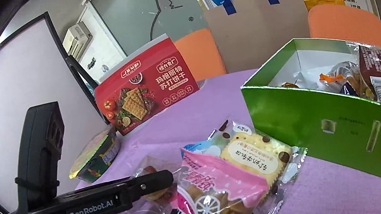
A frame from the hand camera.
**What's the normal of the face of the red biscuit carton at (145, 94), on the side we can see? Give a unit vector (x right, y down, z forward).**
(0.10, 0.32, -0.94)

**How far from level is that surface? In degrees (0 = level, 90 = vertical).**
87°

